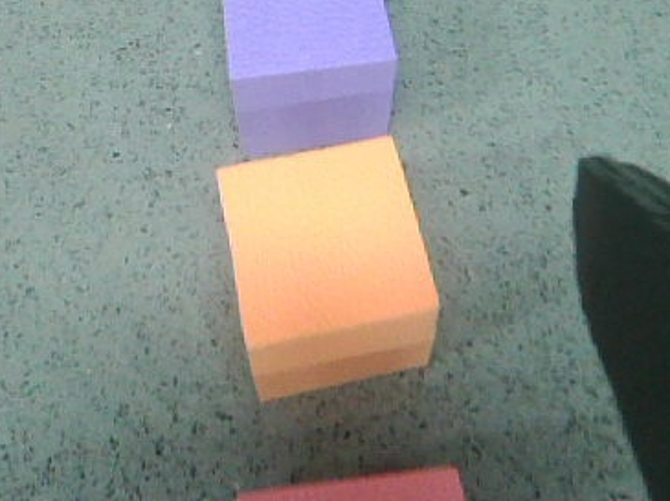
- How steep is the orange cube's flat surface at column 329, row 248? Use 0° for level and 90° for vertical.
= 1 degree
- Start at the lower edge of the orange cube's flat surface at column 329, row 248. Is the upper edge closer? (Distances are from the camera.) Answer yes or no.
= no
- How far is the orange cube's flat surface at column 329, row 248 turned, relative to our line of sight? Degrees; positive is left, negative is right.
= 0
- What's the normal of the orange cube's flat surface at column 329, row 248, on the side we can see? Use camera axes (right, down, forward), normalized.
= (0.00, -0.37, -0.93)
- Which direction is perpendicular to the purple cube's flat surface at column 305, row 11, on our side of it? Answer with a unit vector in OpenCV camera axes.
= (0.01, -0.37, -0.93)
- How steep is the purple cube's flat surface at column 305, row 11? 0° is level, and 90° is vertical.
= 0 degrees
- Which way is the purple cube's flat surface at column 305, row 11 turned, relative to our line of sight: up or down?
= up
